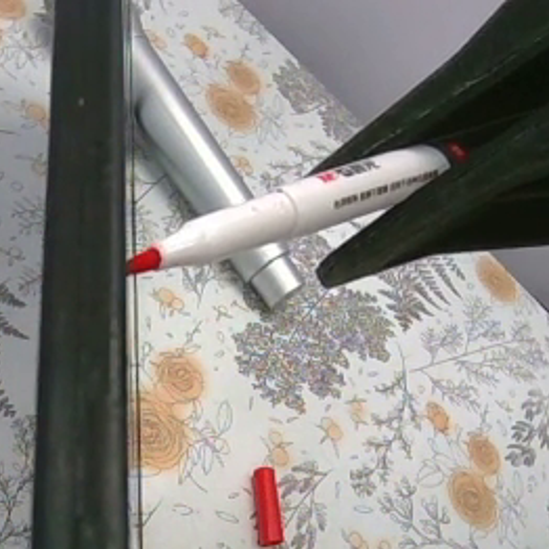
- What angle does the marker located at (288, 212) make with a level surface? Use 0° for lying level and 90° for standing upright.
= 12 degrees
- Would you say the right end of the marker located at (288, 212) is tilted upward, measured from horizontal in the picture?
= Yes
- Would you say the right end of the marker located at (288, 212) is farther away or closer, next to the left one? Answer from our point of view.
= Farther away
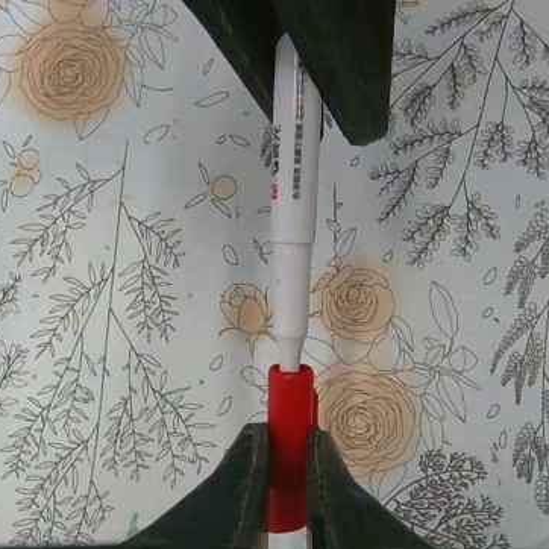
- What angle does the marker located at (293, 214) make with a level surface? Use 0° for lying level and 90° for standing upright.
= 20 degrees
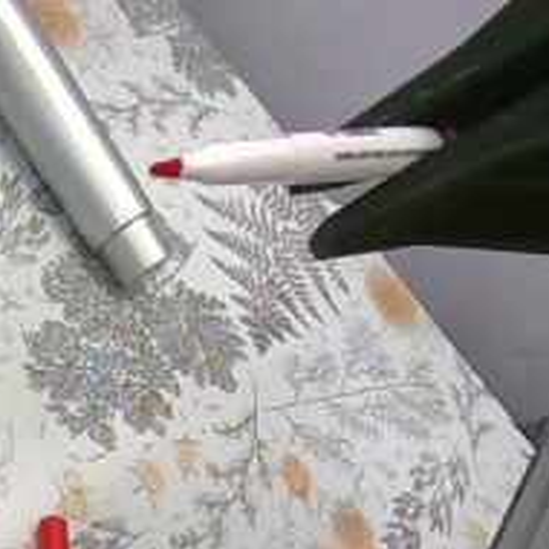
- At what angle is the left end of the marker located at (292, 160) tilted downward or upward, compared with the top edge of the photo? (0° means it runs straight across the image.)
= Down by 4 degrees
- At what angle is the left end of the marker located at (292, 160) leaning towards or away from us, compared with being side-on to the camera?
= Towards by 44 degrees
